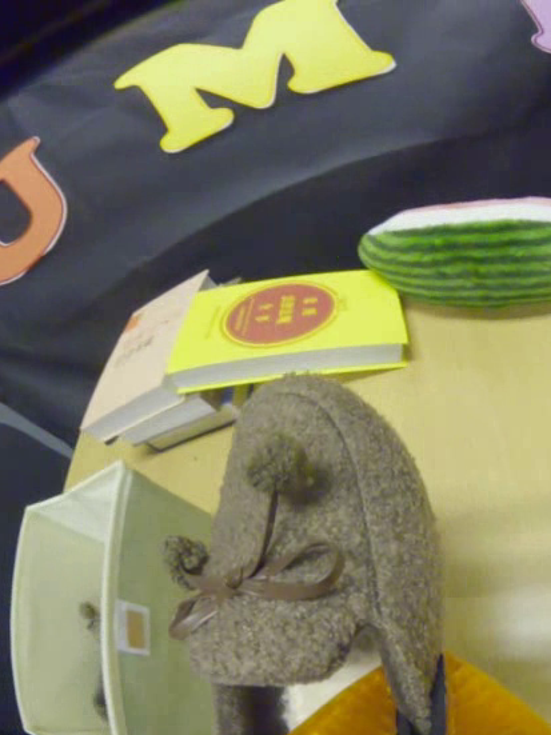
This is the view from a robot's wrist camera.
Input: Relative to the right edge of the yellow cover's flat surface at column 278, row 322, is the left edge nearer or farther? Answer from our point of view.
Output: farther
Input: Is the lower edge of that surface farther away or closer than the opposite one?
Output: closer
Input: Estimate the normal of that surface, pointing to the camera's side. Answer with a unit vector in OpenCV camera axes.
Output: [-0.19, -0.72, -0.67]
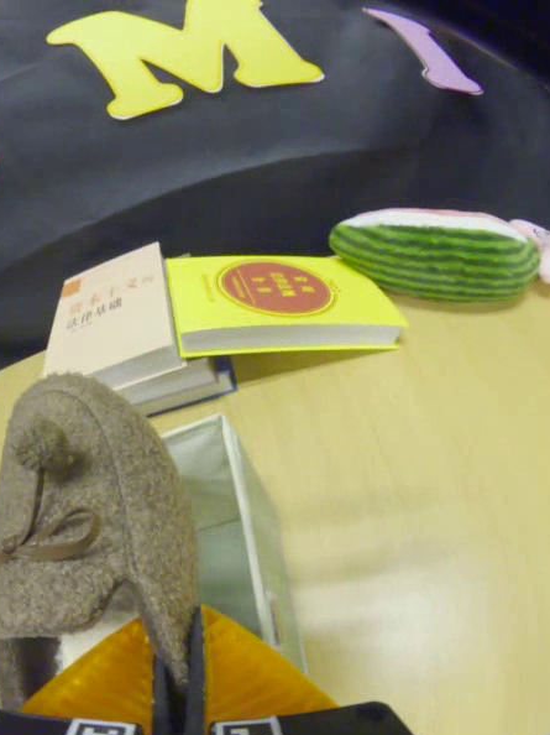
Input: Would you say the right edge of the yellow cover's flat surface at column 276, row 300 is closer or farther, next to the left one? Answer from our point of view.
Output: farther
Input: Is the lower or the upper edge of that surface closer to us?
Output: the lower edge
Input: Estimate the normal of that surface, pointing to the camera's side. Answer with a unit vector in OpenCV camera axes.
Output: [0.16, -0.73, -0.67]
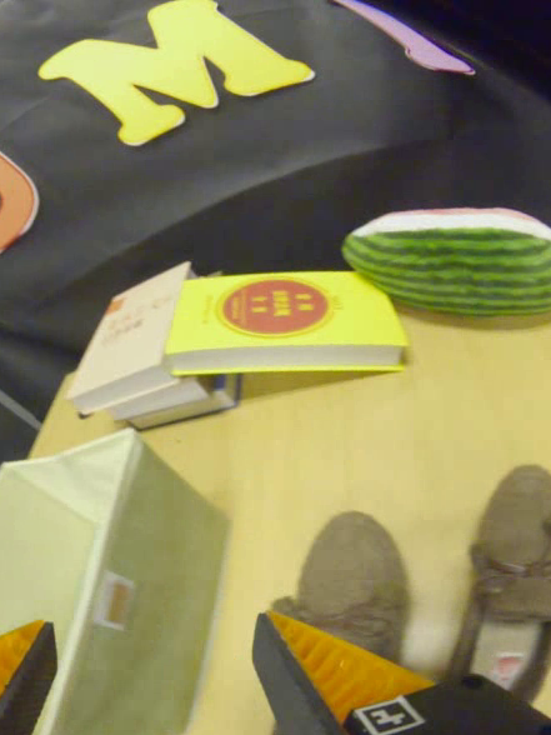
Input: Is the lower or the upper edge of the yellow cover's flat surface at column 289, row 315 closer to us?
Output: the lower edge
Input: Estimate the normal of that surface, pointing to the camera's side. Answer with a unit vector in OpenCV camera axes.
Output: [-0.06, -0.75, -0.66]
